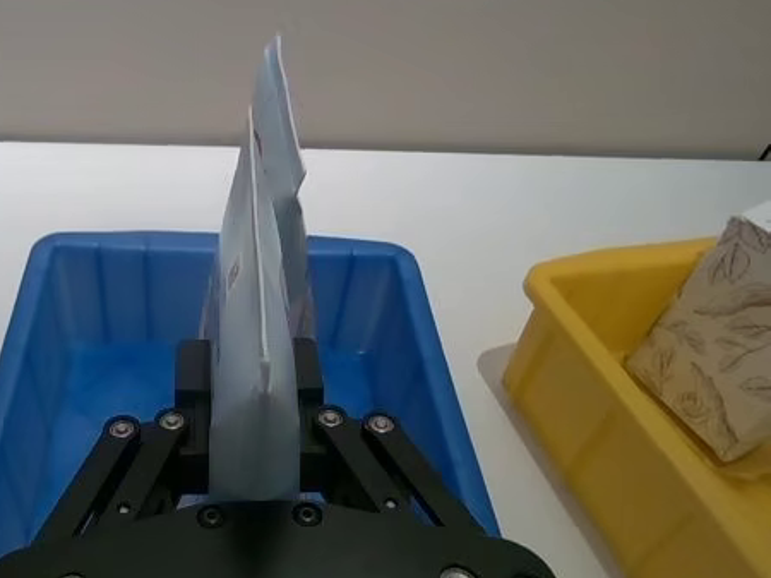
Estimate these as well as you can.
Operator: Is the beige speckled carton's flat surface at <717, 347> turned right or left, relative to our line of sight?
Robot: left
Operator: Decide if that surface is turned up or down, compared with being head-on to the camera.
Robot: down
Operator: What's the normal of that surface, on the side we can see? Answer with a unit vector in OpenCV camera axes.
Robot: [-0.83, 0.13, -0.54]
